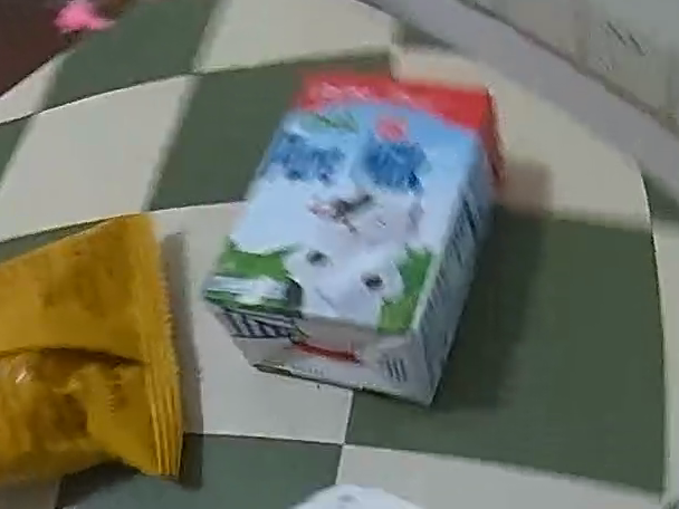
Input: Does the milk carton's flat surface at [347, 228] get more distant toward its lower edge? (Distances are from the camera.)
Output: Nope.
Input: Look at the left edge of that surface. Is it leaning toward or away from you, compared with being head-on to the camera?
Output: Away from me.
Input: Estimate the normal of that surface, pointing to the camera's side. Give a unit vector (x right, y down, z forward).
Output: (-0.18, -0.63, -0.76)
